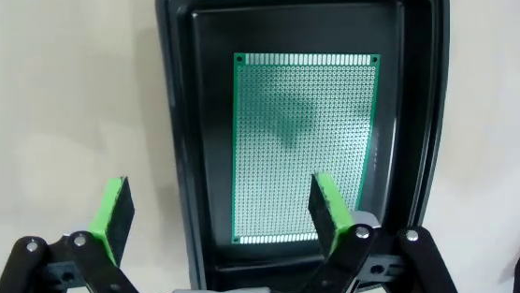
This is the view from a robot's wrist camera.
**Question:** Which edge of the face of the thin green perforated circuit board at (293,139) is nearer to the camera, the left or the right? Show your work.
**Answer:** Normal (right, down, forward): (0.18, 0.39, -0.90)
Result: left

